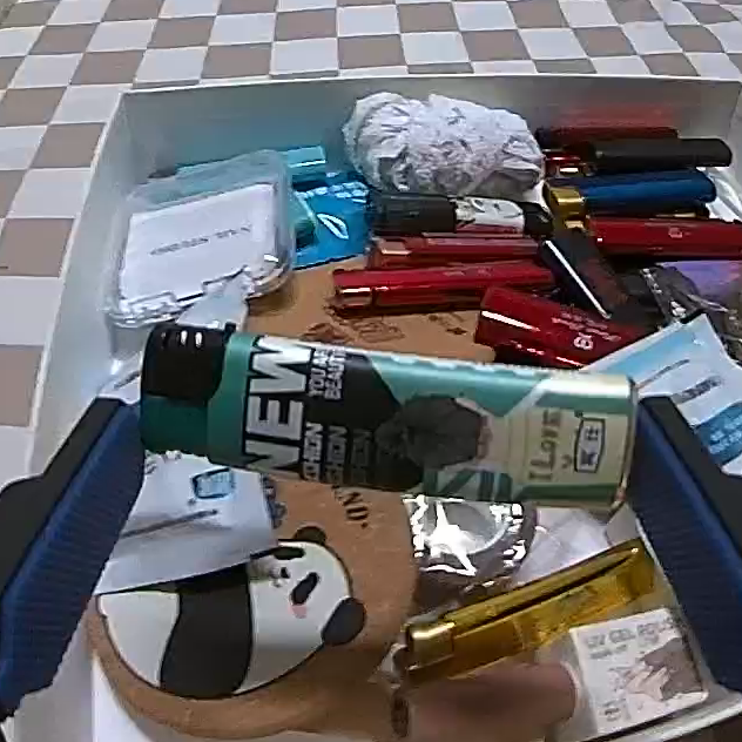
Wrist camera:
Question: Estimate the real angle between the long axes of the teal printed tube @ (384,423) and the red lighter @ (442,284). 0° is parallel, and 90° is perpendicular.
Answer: 23 degrees

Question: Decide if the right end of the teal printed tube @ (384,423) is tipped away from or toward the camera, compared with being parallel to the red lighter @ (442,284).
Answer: toward

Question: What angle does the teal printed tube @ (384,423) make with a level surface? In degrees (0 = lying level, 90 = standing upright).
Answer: 2 degrees

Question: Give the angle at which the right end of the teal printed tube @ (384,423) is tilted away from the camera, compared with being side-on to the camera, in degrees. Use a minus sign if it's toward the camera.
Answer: -4

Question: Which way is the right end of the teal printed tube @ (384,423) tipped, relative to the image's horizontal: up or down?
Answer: down

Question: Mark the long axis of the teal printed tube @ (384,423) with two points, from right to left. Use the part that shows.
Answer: (631,451) and (140,378)

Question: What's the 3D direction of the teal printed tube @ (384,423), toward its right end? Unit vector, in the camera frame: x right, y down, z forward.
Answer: (0.99, 0.15, -0.08)

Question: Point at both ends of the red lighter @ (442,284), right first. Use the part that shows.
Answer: (553,270) and (330,296)

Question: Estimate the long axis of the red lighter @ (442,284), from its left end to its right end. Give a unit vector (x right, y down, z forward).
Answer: (0.97, -0.13, 0.20)

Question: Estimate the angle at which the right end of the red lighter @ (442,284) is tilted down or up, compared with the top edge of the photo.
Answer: up by 7 degrees

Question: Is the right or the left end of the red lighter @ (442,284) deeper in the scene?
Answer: right

